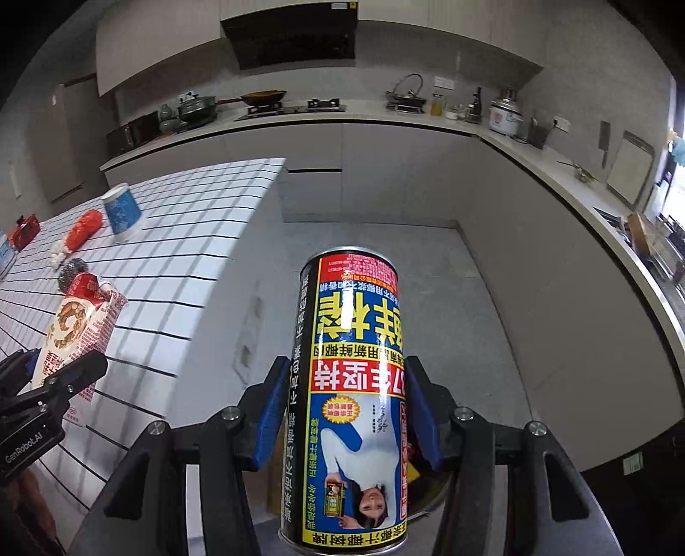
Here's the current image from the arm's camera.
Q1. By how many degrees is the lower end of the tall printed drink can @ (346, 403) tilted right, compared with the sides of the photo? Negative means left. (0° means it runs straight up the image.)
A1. 0

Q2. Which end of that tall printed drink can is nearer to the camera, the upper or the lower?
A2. lower

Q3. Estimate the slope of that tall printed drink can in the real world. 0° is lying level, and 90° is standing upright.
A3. 12°

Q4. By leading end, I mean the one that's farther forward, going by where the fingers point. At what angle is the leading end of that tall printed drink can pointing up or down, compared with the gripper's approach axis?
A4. up by 43°

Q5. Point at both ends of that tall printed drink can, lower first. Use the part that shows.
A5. (345, 555) and (346, 246)

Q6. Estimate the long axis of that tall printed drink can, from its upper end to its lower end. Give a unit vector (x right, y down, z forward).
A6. x=-0.01, y=0.81, z=-0.58

